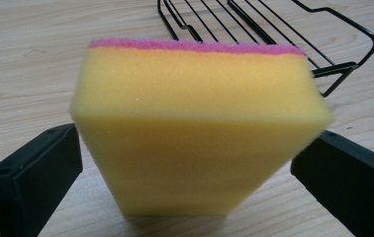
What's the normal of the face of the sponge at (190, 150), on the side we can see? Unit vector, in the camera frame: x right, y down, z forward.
[0.08, 0.80, -0.59]
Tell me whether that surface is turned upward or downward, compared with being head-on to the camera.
Downward.
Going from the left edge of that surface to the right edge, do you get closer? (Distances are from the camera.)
No.
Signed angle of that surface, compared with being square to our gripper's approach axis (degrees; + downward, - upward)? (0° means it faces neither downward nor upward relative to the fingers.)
36
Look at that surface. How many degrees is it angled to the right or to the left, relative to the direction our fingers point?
1 deg to the right.
